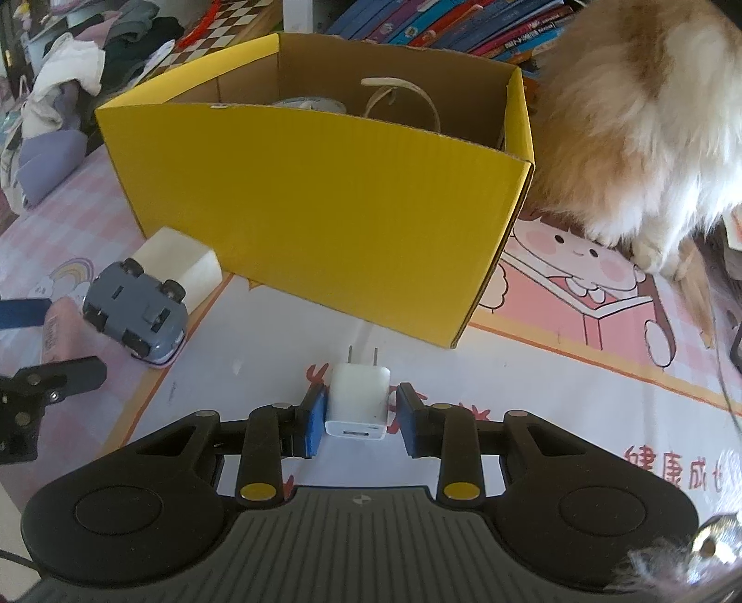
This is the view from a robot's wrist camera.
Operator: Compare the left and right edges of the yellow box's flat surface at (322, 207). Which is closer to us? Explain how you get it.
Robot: Normal (right, down, forward): (-0.35, 0.73, -0.58)
Result: right
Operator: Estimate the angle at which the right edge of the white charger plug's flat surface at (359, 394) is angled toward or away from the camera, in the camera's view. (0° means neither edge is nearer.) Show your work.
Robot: Normal (right, down, forward): (0.05, -0.57, -0.82)
Result: away by 1 deg
